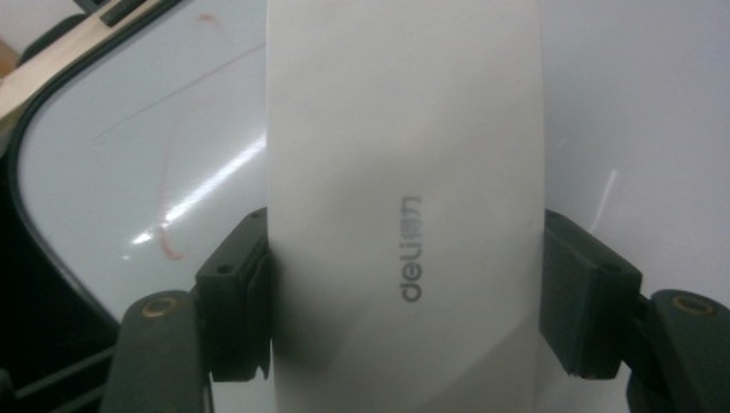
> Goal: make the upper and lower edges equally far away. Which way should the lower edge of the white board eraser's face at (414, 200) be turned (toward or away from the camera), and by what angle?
0°
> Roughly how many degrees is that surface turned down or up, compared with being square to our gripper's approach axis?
Up by 16°
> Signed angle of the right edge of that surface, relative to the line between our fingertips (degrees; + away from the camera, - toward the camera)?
1
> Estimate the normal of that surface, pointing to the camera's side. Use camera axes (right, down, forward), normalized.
(0.02, 0.02, -1.00)
